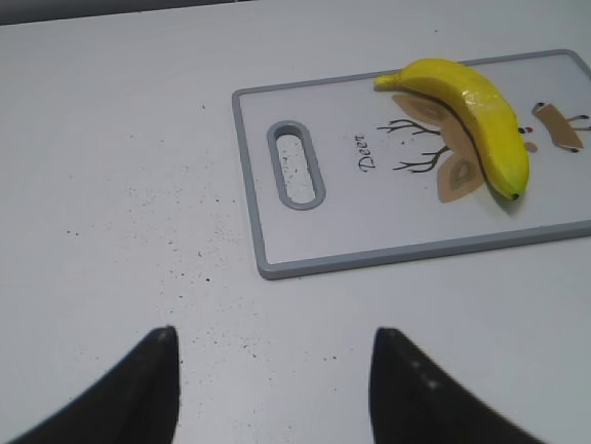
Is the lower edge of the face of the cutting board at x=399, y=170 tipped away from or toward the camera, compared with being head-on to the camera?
toward
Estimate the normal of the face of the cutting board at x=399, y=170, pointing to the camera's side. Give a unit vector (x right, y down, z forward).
[-0.01, -0.60, -0.80]
